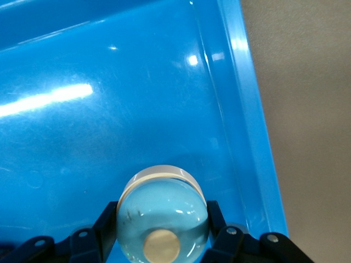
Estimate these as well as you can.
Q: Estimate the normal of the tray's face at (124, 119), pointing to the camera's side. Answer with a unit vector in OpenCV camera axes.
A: (-0.03, 0.19, -0.98)
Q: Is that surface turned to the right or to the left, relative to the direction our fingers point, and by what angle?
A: 2 degrees left
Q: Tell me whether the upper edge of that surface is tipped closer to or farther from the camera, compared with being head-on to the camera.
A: Closer
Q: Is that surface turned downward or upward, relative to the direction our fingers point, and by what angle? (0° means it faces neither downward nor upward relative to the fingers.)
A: 5 degrees down
